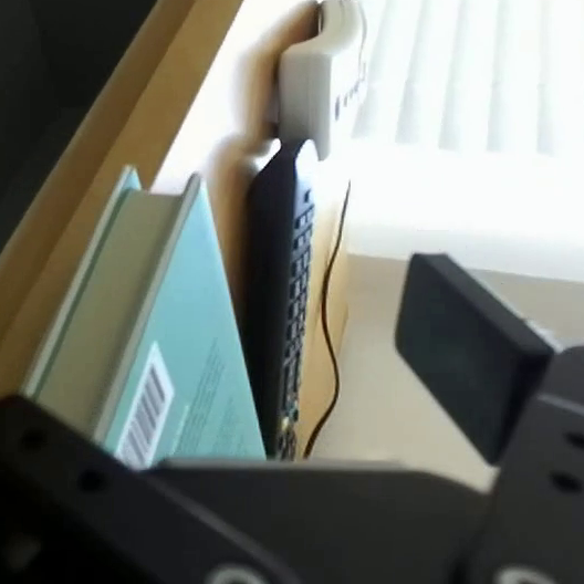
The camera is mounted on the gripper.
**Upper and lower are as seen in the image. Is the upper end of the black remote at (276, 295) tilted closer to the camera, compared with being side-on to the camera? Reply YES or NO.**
YES

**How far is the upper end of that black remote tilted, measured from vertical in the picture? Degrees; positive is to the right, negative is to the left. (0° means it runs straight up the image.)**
2

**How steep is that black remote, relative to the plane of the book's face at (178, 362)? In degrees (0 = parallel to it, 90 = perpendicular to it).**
3 deg

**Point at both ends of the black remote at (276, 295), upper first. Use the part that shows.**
(281, 139) and (271, 457)

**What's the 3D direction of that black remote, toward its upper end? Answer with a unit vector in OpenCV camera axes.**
[0.05, -0.97, -0.25]

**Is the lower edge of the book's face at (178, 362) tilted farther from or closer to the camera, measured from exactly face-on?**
Farther

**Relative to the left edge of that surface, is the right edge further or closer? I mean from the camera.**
Further

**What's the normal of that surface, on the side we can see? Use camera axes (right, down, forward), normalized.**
[0.97, 0.15, -0.17]

